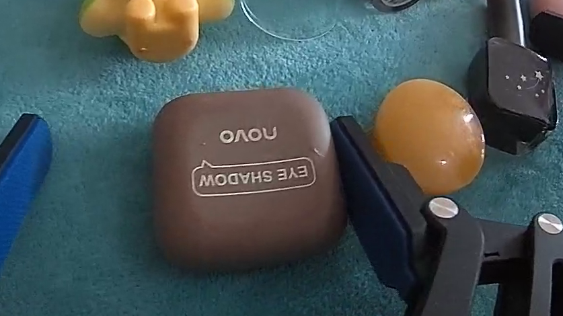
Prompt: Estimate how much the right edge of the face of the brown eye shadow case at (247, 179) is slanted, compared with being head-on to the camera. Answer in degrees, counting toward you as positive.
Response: -8

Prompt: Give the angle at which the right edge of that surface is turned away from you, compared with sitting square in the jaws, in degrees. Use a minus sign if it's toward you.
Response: -1

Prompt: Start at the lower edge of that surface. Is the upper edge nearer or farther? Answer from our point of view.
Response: farther

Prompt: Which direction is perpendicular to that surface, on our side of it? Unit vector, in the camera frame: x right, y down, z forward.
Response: (0.19, -0.35, -0.92)

